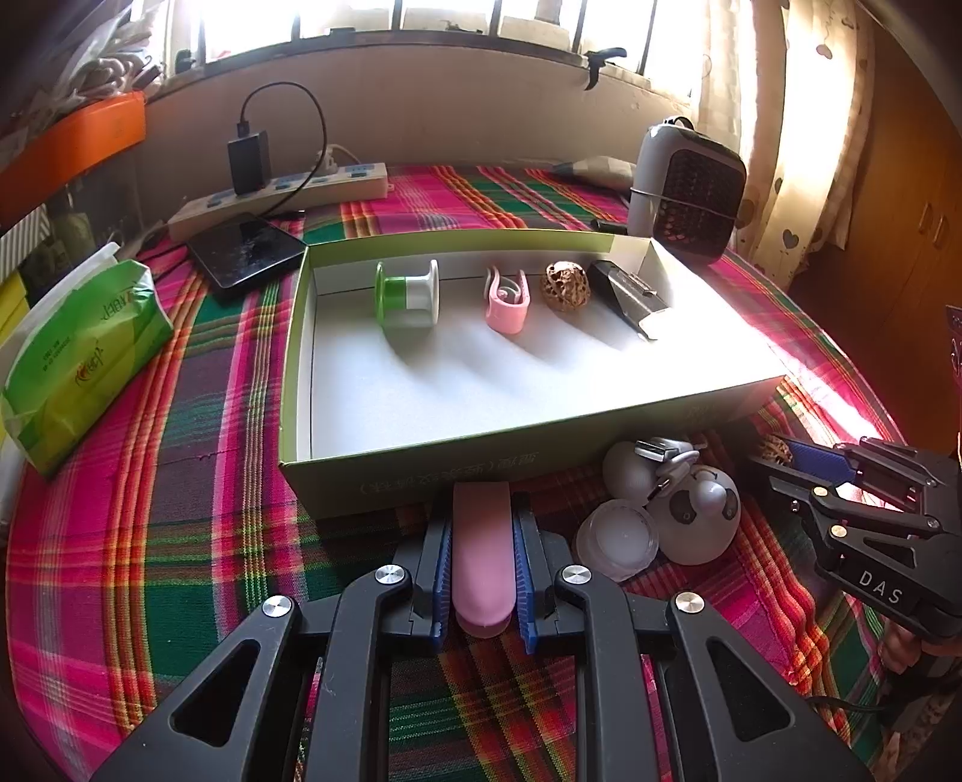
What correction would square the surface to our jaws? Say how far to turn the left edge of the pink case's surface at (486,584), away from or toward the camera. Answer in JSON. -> {"turn": "away", "degrees": 7}
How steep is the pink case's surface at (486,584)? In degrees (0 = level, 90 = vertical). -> 7°
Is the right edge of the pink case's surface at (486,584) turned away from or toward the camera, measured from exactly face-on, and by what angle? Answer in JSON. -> {"direction": "away", "degrees": 8}
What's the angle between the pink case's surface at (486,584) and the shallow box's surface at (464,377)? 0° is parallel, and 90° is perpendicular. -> 6°
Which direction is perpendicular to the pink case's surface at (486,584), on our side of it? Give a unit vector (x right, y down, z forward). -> (0.13, -0.58, -0.80)
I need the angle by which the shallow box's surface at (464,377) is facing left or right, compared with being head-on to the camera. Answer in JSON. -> {"direction": "right", "degrees": 6}
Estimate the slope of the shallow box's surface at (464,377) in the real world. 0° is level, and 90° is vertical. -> 1°
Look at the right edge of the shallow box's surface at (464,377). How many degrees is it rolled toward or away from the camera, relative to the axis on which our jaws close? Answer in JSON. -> {"direction": "away", "degrees": 6}
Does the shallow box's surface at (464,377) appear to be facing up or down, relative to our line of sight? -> up
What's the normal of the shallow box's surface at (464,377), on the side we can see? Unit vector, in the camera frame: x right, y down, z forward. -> (0.11, -0.67, -0.74)
